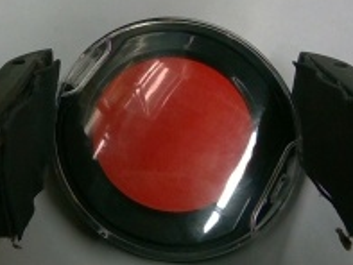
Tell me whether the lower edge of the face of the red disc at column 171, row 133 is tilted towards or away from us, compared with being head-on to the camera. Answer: Towards
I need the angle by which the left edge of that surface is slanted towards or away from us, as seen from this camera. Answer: 7 degrees towards
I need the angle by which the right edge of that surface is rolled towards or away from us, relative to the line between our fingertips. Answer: 2 degrees away
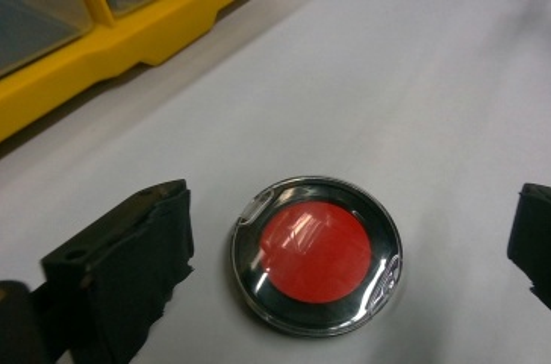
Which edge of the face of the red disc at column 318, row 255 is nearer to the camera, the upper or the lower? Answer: Lower
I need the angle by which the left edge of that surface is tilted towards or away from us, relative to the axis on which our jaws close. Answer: 6 degrees towards
